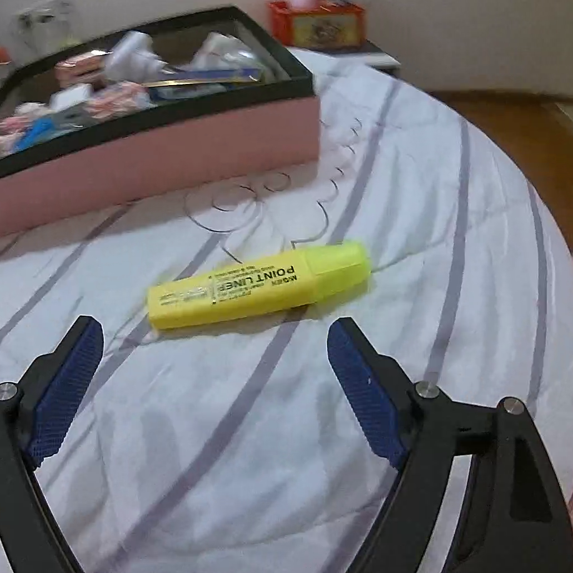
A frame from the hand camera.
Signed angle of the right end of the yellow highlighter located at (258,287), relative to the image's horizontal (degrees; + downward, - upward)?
-13
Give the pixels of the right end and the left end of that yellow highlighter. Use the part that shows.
(368,258) and (147,311)
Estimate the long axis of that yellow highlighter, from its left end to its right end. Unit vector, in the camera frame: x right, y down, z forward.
x=0.97, y=-0.24, z=0.08
